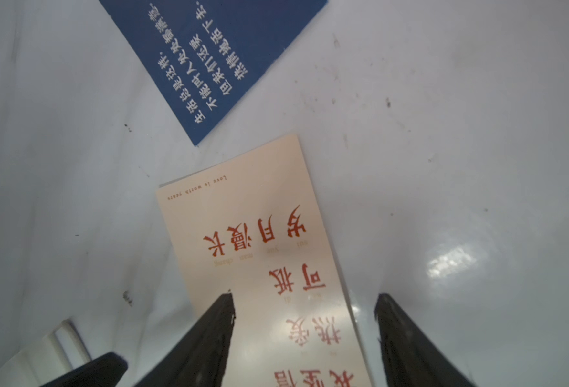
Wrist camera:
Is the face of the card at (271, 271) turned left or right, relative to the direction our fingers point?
Left
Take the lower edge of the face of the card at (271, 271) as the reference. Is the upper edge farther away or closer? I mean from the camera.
Closer
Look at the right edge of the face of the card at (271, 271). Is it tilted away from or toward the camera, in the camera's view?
Toward
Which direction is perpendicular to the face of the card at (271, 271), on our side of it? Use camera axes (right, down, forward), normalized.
x=-0.36, y=0.14, z=-0.92
